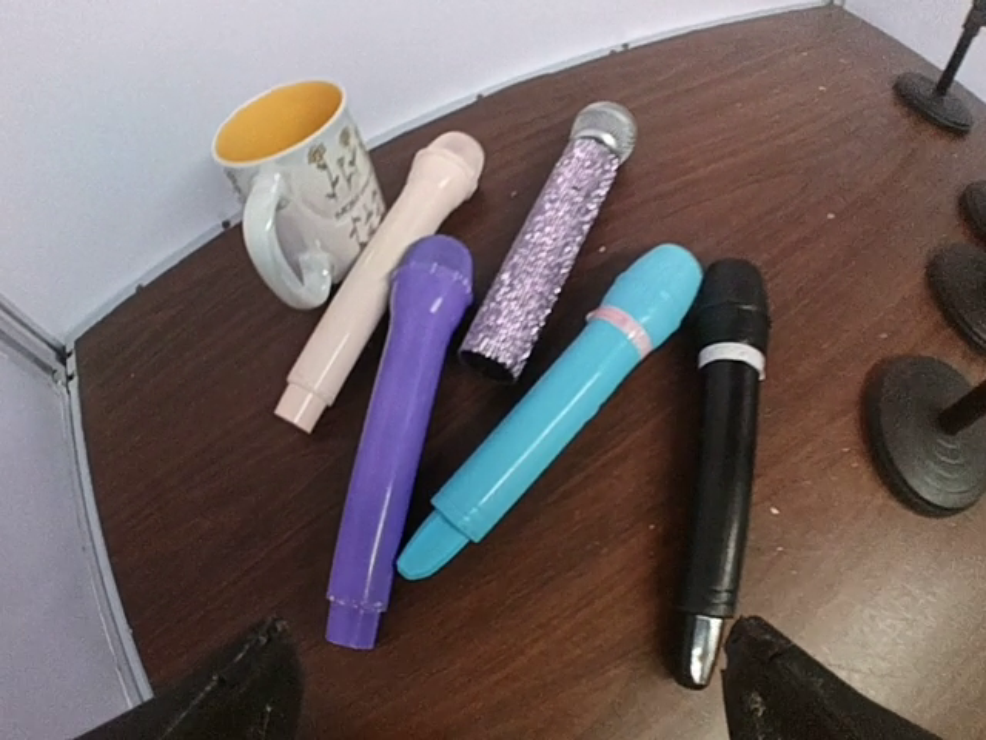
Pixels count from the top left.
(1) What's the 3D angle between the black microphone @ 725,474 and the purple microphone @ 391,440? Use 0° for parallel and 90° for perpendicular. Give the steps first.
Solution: Ends: upper 731,259; lower 694,688
Axis, lower to upper (right, down, forward): x=0.22, y=-0.90, z=0.39
Other ends: upper 444,236; lower 349,647
Other axis, lower to upper: x=0.17, y=-0.91, z=0.39
Result: 3°
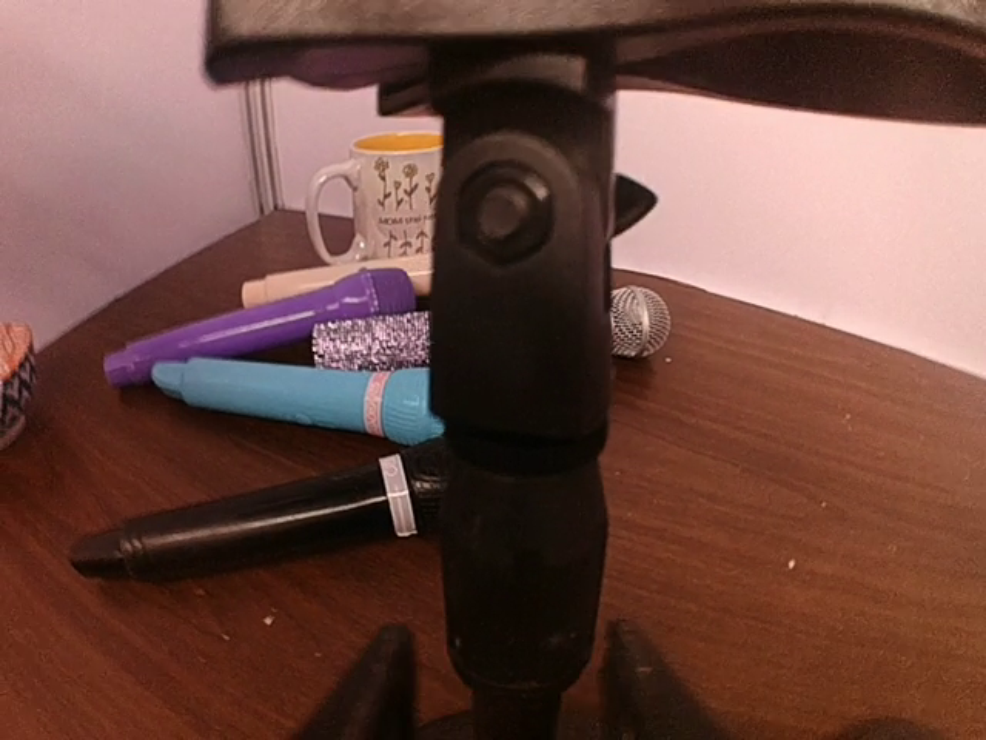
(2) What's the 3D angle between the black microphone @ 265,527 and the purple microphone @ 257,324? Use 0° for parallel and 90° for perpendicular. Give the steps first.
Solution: Ends: left 71,563; right 456,481
Axis, right to left (right, down, forward): x=-0.94, y=0.22, z=-0.25
Other ends: right 412,286; left 104,368
Other axis, left to right: x=0.93, y=-0.25, z=0.27
Result: 2°
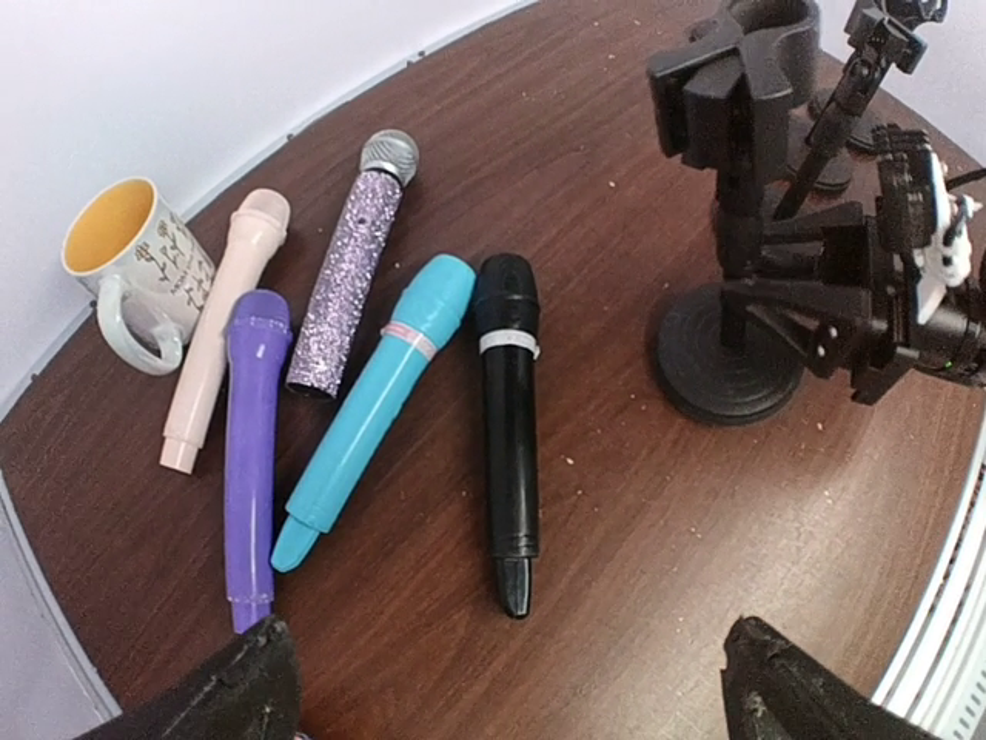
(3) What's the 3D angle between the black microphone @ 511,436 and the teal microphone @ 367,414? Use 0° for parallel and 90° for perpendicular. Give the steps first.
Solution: Ends: upper 503,254; lower 518,617
Axis, lower to upper (right, down, forward): x=-0.03, y=-0.94, z=0.35
Other ends: upper 462,261; lower 280,571
Other axis, lower to upper: x=0.46, y=-0.84, z=0.30
Result: 29°
